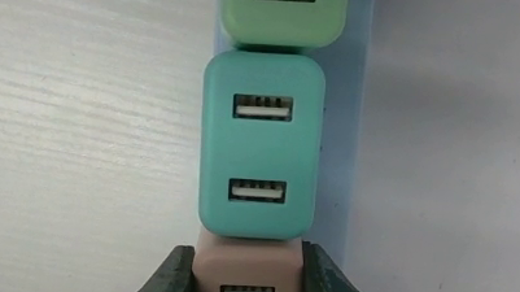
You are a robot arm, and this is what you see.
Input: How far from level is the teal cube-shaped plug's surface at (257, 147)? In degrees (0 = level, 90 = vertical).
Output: 3 degrees
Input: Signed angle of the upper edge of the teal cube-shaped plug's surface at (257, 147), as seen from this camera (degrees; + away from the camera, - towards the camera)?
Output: -6
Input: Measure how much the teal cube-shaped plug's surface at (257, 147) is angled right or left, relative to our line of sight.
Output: right by 1 degree
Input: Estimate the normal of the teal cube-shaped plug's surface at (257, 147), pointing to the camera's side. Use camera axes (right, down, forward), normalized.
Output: [0.02, 0.10, -0.99]
